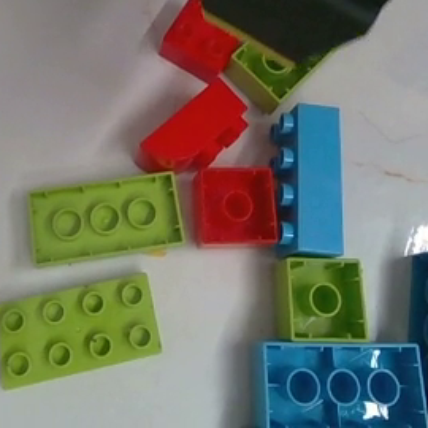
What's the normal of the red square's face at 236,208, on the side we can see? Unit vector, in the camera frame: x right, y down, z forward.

x=0.14, y=-0.16, z=-0.98

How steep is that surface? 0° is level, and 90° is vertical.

3 degrees

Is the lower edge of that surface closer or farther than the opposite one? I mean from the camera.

closer

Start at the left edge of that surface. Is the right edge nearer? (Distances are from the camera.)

no

